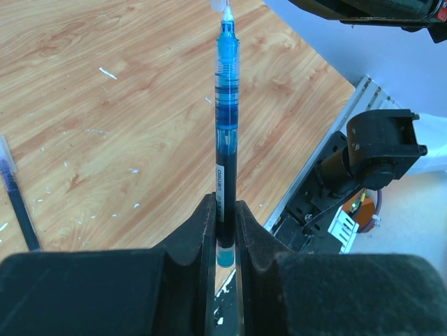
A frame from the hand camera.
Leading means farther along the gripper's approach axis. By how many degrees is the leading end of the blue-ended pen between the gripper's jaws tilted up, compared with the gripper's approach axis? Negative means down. 61
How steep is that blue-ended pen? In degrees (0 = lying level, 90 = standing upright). 41°
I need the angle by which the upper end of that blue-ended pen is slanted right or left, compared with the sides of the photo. 0°
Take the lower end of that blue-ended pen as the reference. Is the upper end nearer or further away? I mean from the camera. nearer
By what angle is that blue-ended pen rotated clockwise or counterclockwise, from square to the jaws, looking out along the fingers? 1° counterclockwise
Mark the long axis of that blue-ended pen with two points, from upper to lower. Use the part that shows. (227, 5) and (225, 267)
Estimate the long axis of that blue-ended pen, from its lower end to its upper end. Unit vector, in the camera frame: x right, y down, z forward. (0.00, -0.94, -0.35)
